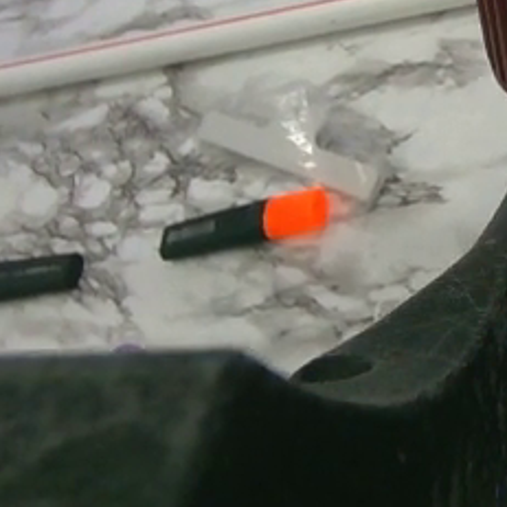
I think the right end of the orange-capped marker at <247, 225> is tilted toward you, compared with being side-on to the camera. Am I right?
Yes
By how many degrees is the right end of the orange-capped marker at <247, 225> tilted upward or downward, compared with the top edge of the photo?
12 degrees upward
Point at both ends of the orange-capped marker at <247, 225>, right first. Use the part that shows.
<330, 207> and <158, 244>
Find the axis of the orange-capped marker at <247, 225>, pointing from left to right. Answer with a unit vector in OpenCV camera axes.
[0.81, -0.16, -0.56]
